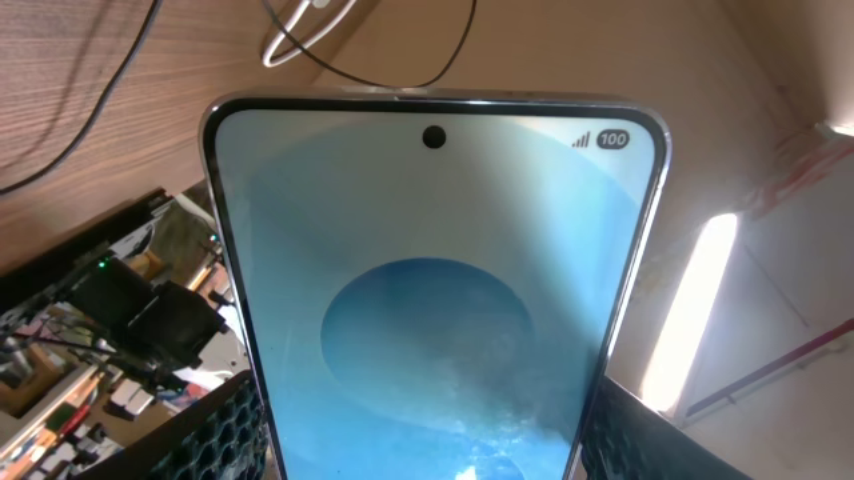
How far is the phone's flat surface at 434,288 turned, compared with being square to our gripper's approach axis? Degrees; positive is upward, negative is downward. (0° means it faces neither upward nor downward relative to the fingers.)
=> 1
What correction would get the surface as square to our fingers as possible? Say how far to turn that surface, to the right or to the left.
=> 0 degrees.
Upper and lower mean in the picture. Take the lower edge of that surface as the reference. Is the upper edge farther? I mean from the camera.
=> No.
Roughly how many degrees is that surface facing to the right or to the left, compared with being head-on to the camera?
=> 0 degrees.
